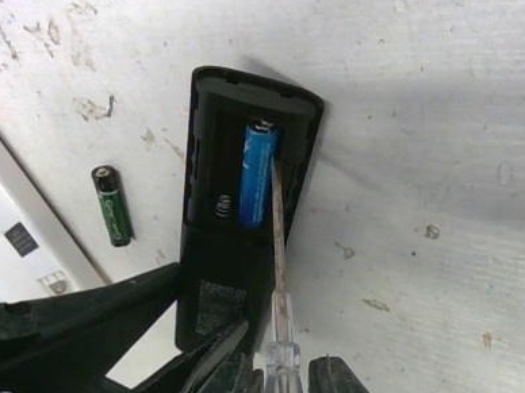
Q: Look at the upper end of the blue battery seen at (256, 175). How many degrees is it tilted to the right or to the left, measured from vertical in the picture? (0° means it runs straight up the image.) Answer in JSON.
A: {"direction": "right", "degrees": 7}
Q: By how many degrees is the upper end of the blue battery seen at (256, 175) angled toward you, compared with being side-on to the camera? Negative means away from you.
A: 35
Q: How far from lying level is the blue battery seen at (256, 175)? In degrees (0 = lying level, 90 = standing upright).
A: 5 degrees
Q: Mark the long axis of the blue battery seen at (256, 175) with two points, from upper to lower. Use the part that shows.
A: (263, 120) and (250, 227)
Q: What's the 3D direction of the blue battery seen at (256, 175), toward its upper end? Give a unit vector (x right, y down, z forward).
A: x=0.11, y=-0.79, z=-0.60
